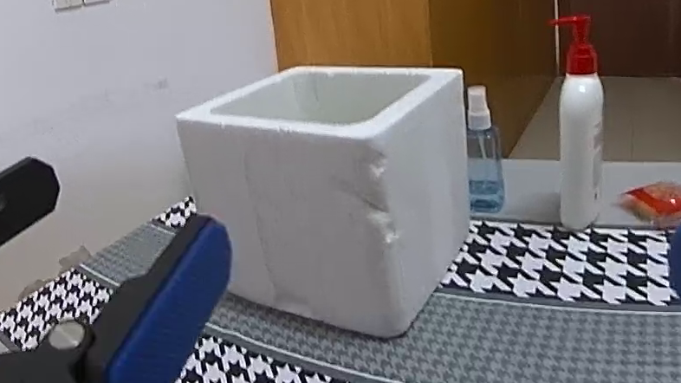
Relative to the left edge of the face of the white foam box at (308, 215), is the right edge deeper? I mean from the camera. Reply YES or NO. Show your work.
Normal (right, down, forward): x=-0.49, y=0.42, z=-0.77
Result: NO
